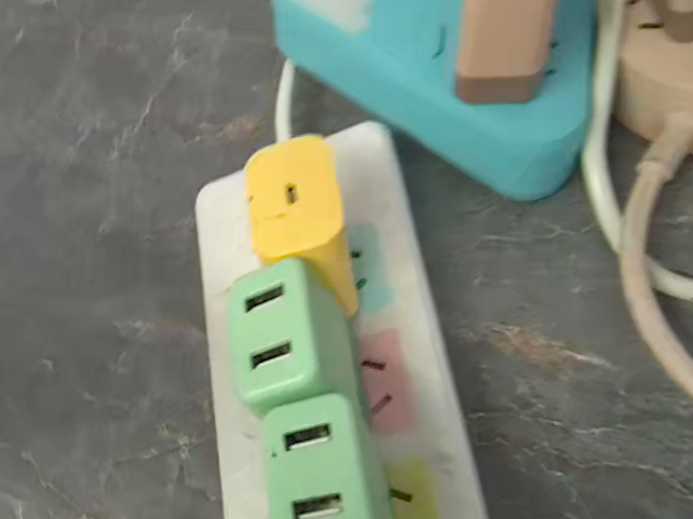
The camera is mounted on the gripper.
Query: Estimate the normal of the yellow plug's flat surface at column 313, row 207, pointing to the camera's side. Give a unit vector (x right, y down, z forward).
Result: (-0.14, -0.61, -0.78)
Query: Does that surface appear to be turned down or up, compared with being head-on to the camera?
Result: Up
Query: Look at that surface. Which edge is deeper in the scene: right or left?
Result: Left
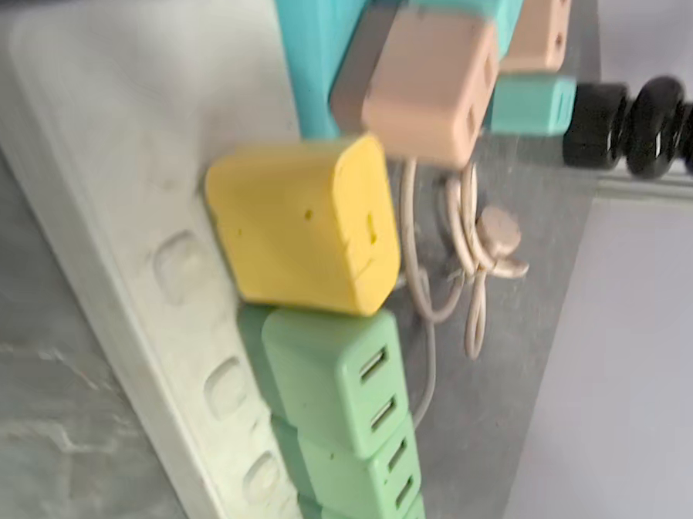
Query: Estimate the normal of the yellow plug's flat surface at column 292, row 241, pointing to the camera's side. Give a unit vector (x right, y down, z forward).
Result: (-0.45, 0.53, -0.72)
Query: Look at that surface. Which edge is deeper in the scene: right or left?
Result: Left
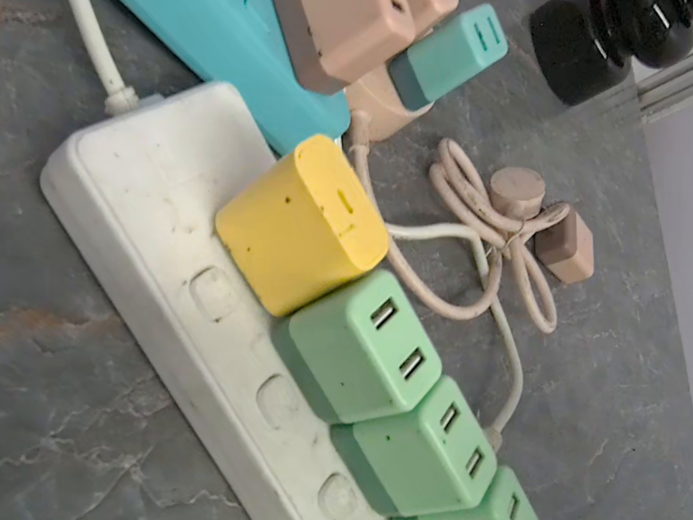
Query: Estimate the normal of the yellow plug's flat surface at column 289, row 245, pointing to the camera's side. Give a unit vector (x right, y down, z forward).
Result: (-0.45, 0.37, -0.81)
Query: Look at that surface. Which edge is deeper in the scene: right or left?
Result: Left
